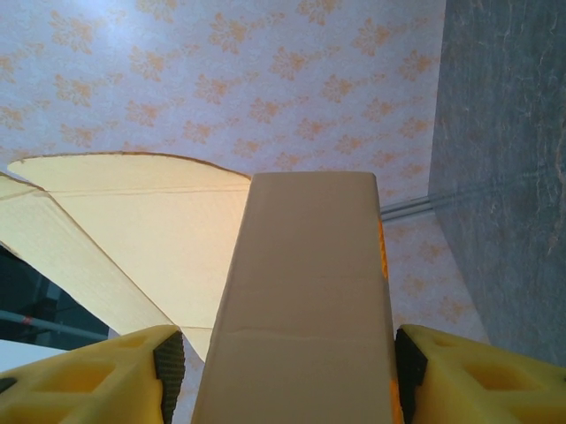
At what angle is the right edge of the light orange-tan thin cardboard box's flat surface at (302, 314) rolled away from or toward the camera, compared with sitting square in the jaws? 7° toward the camera
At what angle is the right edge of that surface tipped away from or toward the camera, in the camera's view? 5° toward the camera
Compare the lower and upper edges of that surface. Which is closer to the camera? the lower edge
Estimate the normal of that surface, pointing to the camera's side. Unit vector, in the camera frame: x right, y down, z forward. [-0.13, -0.65, -0.75]
